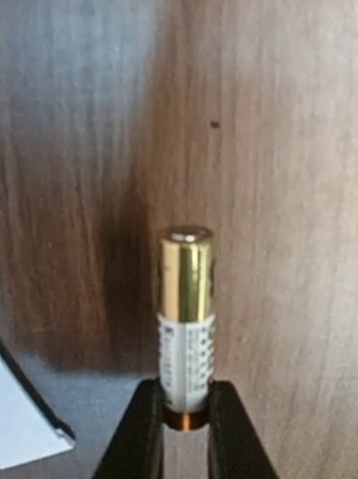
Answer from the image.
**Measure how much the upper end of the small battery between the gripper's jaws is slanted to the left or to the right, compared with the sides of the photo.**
1° to the right

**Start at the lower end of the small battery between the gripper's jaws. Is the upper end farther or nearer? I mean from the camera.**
nearer

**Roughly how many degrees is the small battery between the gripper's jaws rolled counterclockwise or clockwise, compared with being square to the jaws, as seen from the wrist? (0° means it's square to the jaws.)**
0°

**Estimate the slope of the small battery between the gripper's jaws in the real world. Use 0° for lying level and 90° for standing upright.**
4°

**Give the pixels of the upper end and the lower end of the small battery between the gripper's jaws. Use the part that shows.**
(186, 226) and (183, 430)

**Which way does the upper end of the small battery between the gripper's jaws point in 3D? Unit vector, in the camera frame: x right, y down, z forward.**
[0.01, -0.93, -0.37]

